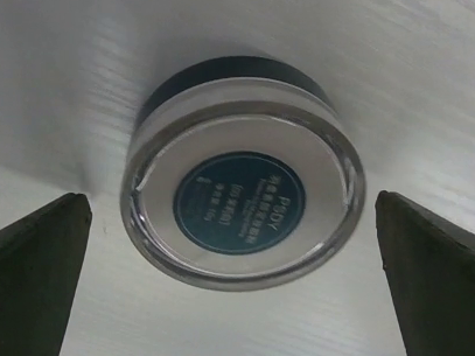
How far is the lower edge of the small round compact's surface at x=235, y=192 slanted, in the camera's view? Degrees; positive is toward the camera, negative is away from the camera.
-36

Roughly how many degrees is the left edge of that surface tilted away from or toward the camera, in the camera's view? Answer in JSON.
{"direction": "toward", "degrees": 4}

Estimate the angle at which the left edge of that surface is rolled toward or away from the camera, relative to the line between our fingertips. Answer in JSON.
{"direction": "toward", "degrees": 3}

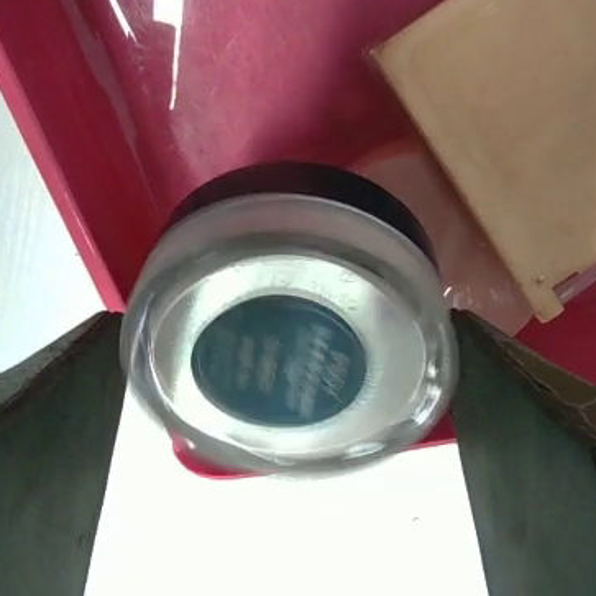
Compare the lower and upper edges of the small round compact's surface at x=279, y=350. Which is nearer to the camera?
Upper.

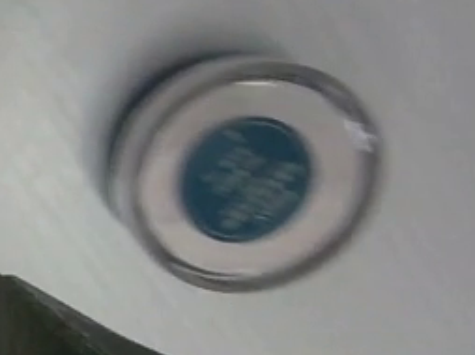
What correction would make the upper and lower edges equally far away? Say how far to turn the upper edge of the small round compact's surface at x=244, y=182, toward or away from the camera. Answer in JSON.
{"turn": "away", "degrees": 17}

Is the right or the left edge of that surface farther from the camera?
Right.

